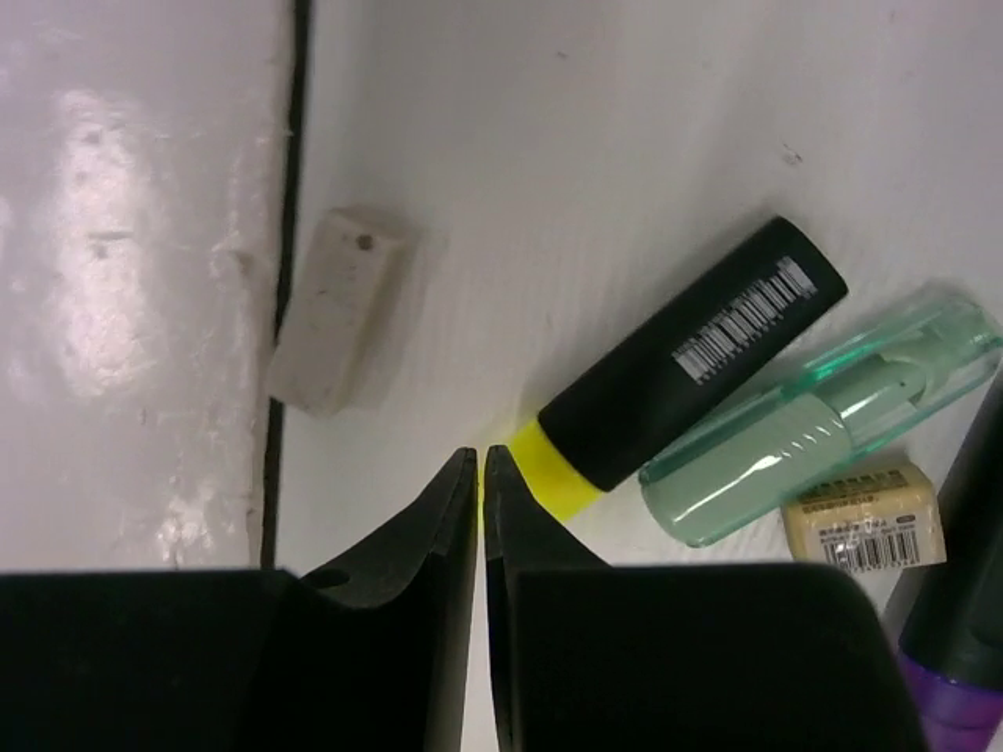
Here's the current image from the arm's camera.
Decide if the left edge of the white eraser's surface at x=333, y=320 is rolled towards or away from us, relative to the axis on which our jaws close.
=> Away.
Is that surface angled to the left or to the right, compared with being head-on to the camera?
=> Left.
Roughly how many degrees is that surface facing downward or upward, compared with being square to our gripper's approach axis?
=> 31 degrees up.
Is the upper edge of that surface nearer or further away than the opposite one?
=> Nearer.
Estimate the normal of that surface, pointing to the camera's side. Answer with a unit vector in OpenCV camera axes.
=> (-0.20, 0.31, -0.93)
